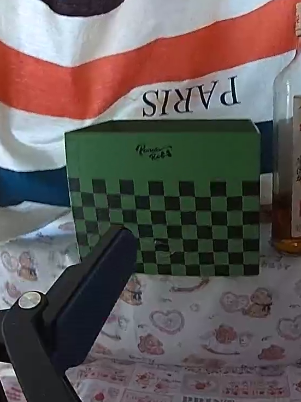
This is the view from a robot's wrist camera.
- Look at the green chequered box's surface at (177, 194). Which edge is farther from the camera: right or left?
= left
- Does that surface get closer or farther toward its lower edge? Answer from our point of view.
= farther
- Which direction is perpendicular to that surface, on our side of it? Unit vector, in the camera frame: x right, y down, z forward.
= (-0.23, 0.33, -0.92)
